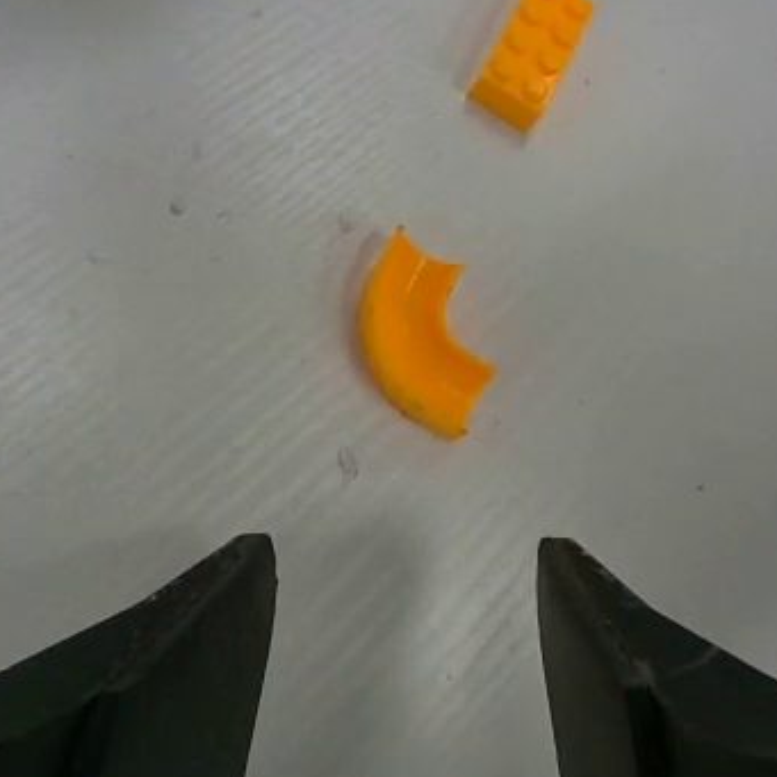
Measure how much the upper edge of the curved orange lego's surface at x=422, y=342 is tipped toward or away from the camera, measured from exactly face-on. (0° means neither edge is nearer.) 14° away
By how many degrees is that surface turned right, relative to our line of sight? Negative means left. 16
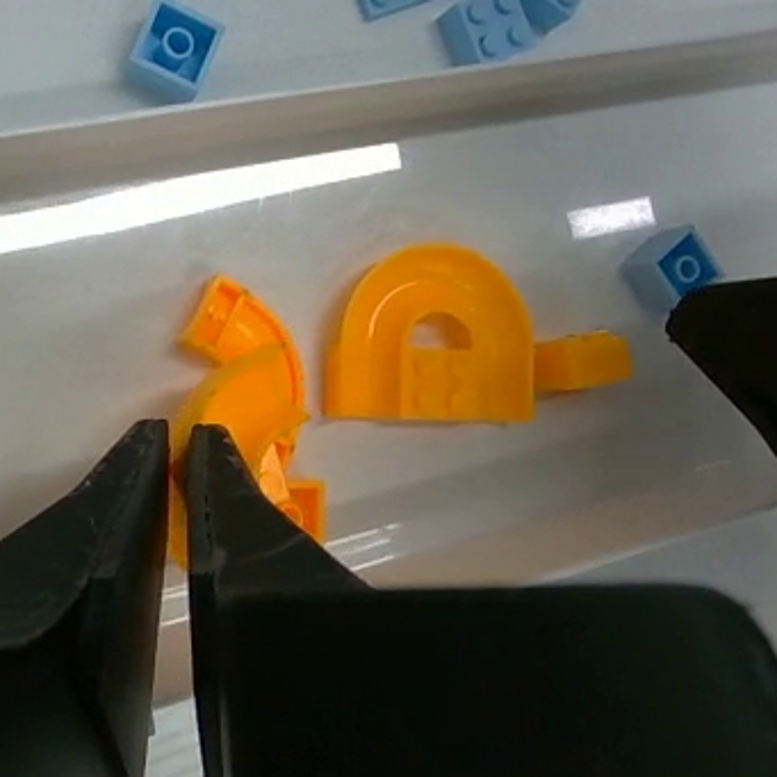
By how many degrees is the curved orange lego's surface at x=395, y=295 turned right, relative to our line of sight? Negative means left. 24
